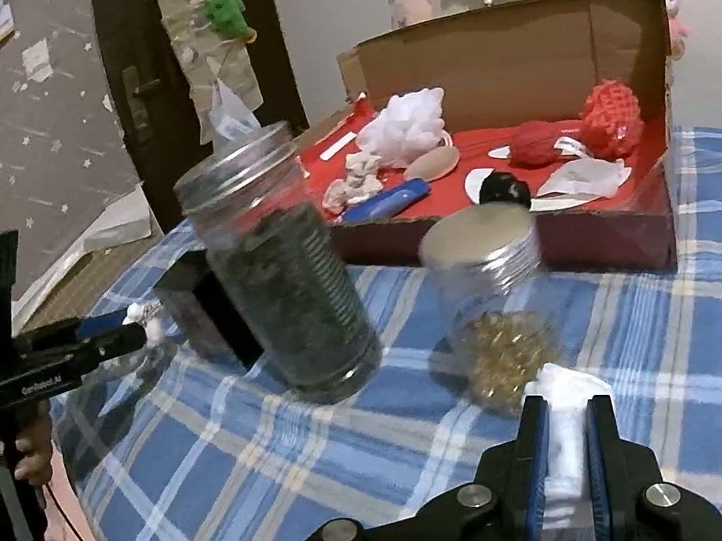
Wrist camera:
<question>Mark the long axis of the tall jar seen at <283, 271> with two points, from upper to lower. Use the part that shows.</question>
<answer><229, 143> and <353, 393></answer>
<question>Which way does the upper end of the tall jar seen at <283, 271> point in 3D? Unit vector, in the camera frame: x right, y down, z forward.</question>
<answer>(-0.36, -0.81, -0.46)</answer>
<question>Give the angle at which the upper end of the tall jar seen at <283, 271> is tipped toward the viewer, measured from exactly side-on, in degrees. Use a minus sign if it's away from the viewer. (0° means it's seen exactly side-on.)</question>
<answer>25</answer>
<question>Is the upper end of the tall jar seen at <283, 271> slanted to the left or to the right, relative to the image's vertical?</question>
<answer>left</answer>
